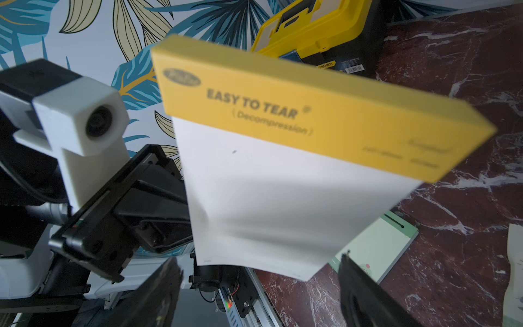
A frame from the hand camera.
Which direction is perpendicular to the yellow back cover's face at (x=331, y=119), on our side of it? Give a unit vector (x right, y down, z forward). (-0.18, 0.71, -0.68)
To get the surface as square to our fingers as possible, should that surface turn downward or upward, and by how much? turn it up by 19°
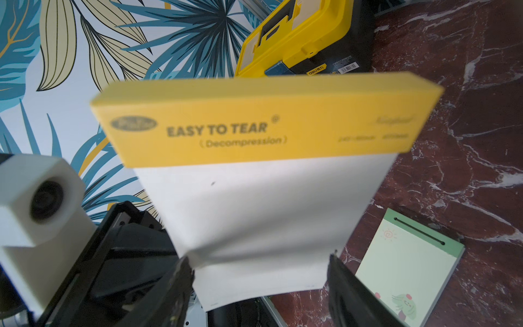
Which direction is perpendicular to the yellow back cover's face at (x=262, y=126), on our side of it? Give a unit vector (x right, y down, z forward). (0.09, 0.62, -0.78)
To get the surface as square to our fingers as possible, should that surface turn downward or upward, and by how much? turn it up by 11°
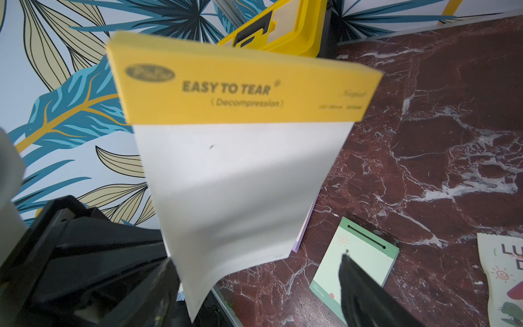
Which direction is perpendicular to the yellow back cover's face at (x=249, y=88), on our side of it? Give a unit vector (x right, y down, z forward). (0.28, 0.59, -0.76)
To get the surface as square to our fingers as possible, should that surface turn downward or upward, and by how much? turn it up by 10°
